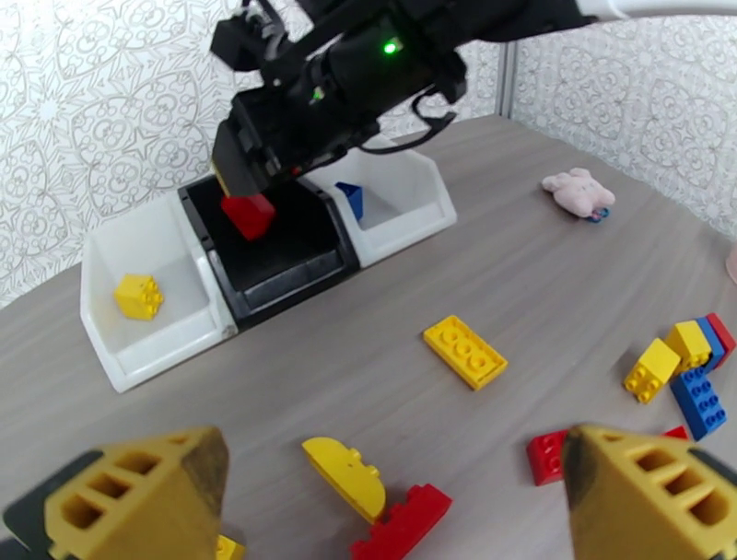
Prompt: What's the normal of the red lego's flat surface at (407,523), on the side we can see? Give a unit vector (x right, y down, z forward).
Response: x=-0.03, y=-0.72, z=-0.69

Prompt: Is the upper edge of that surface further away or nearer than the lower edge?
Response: Further away.

